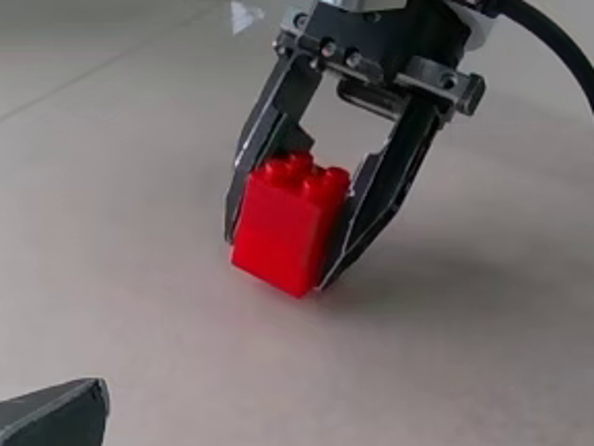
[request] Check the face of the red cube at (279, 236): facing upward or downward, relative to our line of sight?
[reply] Down
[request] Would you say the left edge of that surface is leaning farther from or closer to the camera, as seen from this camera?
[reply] Farther
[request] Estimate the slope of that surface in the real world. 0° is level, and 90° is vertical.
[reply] 83°
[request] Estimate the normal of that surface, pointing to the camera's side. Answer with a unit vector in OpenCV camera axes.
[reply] [-0.46, 0.35, -0.81]
